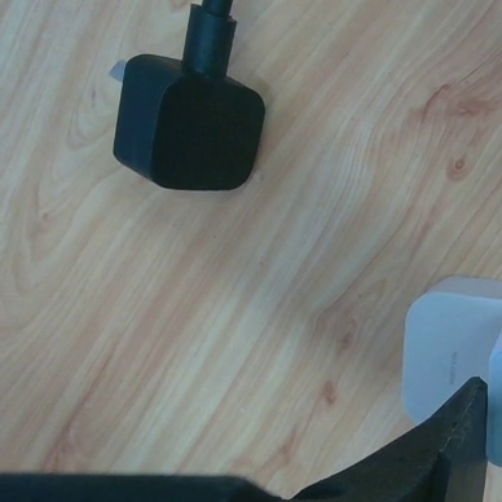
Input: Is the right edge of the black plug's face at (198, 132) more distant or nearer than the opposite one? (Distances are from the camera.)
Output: More distant
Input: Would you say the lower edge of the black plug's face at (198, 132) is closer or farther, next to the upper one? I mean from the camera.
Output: Farther
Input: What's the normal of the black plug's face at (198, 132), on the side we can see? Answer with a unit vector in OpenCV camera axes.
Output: [0.62, 0.38, -0.69]
